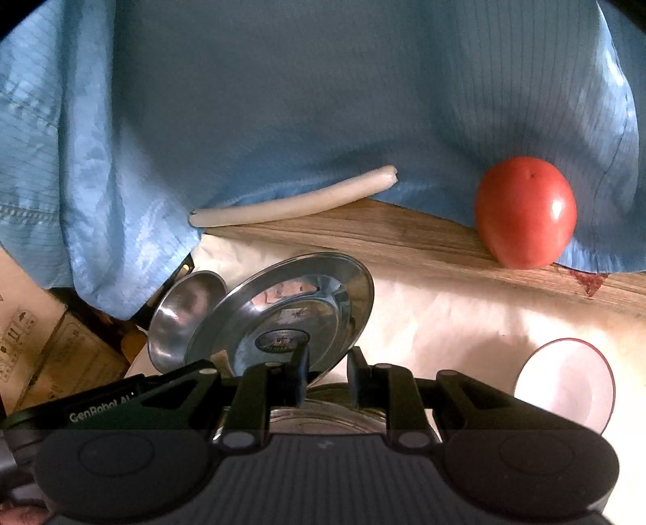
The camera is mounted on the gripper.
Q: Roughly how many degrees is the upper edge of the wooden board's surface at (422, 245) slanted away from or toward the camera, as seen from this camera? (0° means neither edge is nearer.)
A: 33 degrees away
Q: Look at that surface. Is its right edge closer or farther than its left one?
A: closer
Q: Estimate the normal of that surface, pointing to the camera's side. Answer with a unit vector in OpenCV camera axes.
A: (-0.41, -0.49, -0.77)
